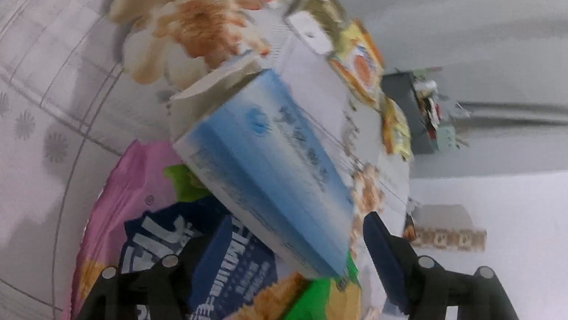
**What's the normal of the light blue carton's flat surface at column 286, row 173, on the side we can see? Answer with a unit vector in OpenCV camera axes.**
x=0.73, y=-0.20, z=-0.65

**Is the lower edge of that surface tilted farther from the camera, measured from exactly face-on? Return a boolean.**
false

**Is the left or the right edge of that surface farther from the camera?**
the right edge

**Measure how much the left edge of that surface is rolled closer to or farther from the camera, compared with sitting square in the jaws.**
closer to the camera by 49°

